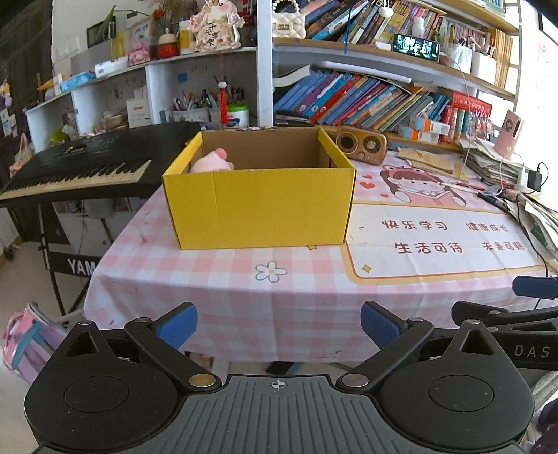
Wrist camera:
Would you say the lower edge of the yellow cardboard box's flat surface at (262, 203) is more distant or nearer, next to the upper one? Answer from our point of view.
More distant.
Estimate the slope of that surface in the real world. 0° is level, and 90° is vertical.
90 degrees.
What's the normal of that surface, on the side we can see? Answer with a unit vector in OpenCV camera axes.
x=0.06, y=0.59, z=-0.81
